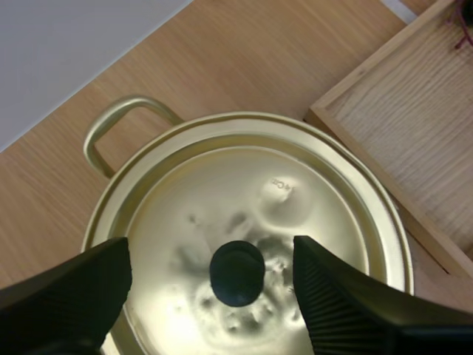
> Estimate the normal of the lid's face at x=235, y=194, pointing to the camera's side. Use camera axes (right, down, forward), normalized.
(-0.08, -0.21, -0.97)
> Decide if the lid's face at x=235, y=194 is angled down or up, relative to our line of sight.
Up
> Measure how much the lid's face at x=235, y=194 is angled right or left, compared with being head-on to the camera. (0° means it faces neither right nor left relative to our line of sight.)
5 degrees left
